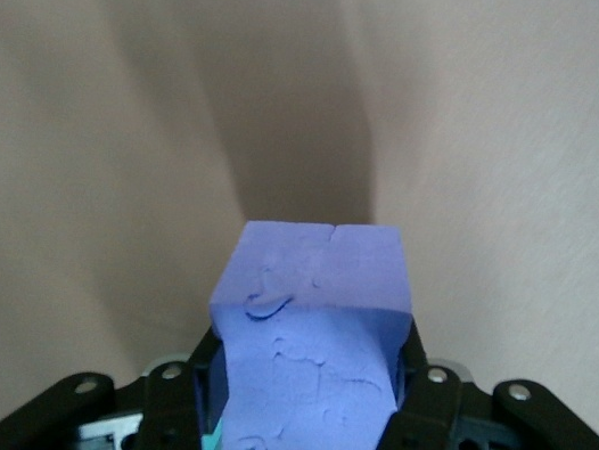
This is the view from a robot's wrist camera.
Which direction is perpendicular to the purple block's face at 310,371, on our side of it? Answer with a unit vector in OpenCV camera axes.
[-0.15, 0.39, -0.91]

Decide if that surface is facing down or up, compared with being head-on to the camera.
down

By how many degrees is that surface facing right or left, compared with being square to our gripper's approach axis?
3 deg left

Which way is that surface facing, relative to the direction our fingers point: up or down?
down

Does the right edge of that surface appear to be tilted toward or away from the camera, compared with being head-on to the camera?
toward

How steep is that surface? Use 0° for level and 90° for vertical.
8 deg

